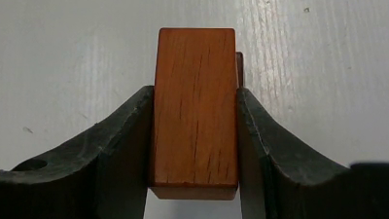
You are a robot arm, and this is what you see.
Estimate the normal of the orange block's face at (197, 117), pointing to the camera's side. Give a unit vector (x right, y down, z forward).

(-0.04, -0.33, -0.94)

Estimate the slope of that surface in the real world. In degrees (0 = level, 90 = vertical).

17°

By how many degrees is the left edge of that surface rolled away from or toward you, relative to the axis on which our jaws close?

0°

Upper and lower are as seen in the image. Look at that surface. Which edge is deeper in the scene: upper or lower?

The upper edge

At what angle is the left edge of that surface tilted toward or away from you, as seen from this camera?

Away from me by 2°

